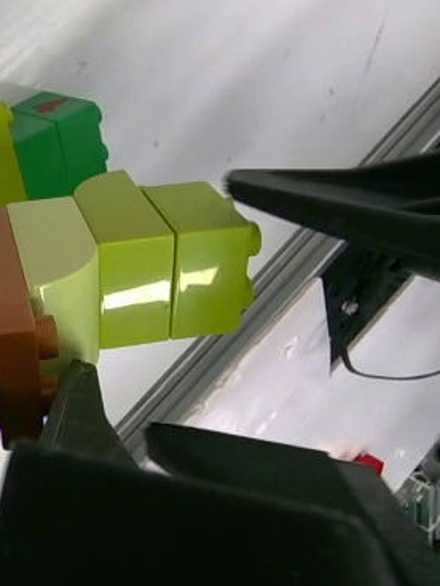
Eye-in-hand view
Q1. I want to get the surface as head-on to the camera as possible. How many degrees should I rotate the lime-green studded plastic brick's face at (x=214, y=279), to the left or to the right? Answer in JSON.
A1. {"turn": "left", "degrees": 25}

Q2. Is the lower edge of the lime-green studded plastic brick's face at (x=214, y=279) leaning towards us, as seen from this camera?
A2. nope

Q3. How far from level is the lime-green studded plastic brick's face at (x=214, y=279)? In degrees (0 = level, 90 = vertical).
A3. 27°

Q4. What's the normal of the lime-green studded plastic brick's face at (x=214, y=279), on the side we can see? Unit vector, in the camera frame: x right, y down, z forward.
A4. x=0.39, y=0.45, z=-0.80

